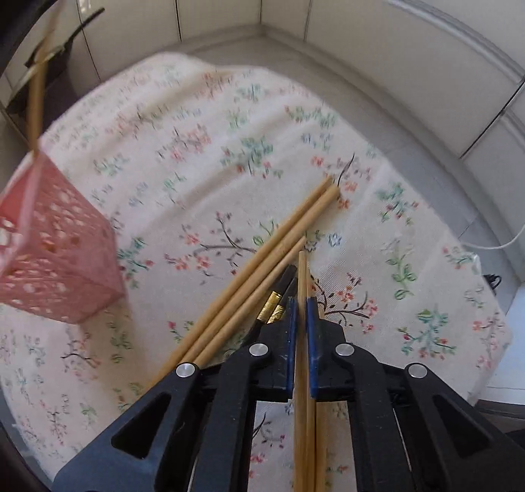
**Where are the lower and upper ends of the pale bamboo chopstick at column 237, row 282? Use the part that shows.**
column 151, row 387 and column 331, row 178

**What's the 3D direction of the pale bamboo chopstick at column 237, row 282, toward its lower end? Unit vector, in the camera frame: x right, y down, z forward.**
(-0.65, 0.72, -0.25)

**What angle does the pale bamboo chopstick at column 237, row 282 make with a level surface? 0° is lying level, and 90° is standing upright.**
1 degree

